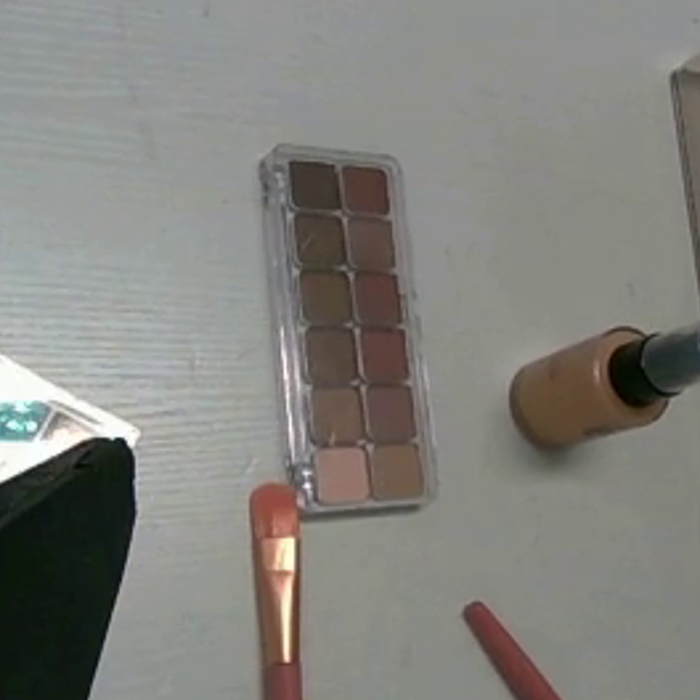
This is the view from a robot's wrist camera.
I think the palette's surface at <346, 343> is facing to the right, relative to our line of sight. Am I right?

yes

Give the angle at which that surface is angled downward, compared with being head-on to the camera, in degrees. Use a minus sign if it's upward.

-15

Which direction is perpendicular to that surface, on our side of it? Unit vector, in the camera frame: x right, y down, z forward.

x=0.42, y=-0.24, z=-0.88

